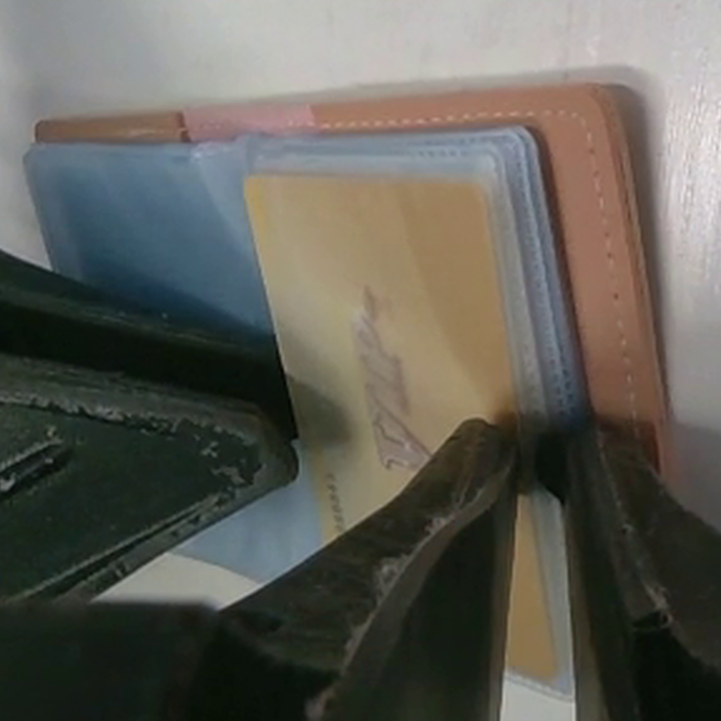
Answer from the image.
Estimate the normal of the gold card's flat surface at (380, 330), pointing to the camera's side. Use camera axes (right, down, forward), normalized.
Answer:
(-0.71, 0.38, -0.59)
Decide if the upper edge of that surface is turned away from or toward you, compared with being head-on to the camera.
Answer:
Toward me
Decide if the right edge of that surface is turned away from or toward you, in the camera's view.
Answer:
Toward me
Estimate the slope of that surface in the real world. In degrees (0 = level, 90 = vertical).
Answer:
3 degrees
